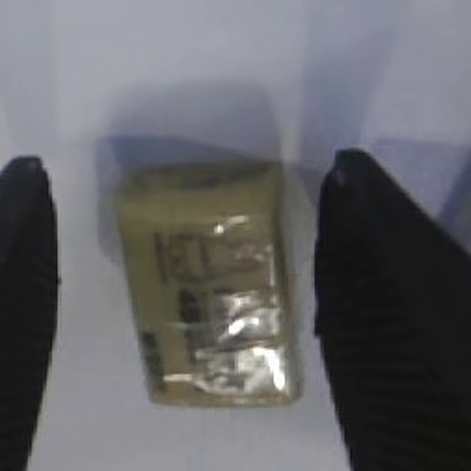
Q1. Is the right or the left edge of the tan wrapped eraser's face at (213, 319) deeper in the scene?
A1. Left

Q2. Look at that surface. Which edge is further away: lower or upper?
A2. Lower

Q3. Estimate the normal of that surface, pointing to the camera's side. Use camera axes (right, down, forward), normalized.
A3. (-0.15, 0.46, -0.88)

